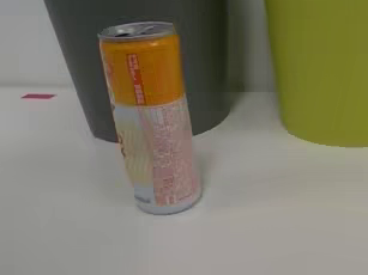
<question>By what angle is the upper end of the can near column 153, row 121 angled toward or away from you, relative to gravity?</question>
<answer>1° toward me.</answer>
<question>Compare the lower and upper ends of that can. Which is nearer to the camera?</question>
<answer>The upper end.</answer>
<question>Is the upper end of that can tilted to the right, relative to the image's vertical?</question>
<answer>No.</answer>
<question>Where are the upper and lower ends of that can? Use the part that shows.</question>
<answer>column 136, row 22 and column 169, row 213</answer>
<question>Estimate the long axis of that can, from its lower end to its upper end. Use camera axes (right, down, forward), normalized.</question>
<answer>x=-0.11, y=-0.91, z=-0.39</answer>
